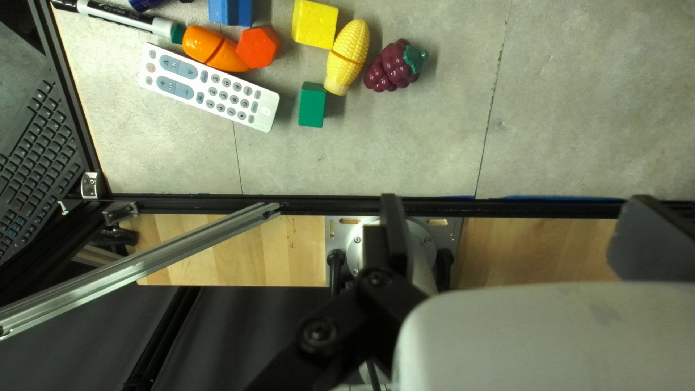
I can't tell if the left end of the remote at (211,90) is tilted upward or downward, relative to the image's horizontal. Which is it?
Up.
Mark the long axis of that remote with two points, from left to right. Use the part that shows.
(138,60) and (275,116)
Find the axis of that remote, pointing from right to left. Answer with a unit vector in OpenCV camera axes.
(-0.92, -0.36, -0.16)
